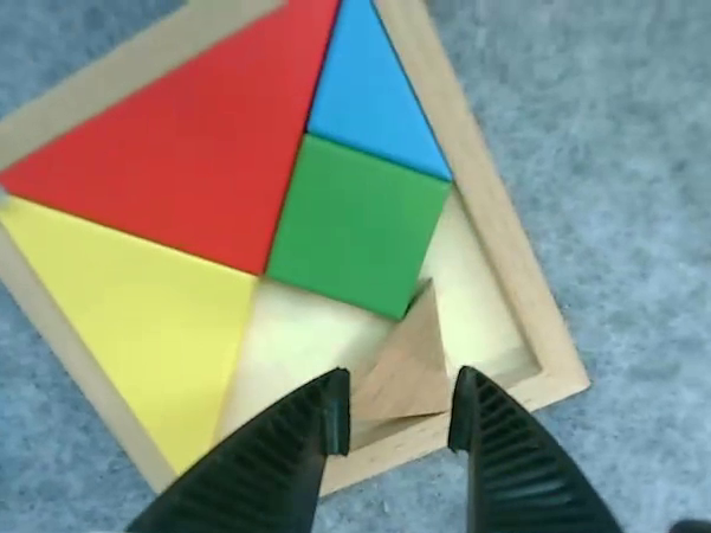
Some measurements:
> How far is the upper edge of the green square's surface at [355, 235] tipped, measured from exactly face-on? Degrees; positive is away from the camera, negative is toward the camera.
-12
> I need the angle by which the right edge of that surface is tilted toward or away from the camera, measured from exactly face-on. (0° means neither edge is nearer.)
5 degrees toward
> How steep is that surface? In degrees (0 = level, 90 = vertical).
1 degree
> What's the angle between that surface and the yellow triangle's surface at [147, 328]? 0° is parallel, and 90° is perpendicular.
1 degree
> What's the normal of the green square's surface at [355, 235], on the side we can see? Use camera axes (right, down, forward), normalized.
(-0.09, 0.26, -0.96)
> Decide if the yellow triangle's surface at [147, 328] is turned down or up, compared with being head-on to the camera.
Down
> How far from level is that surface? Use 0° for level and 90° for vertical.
1 degree
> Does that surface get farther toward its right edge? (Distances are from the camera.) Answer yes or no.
No
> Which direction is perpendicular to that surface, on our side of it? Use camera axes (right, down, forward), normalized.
(-0.10, 0.27, -0.96)
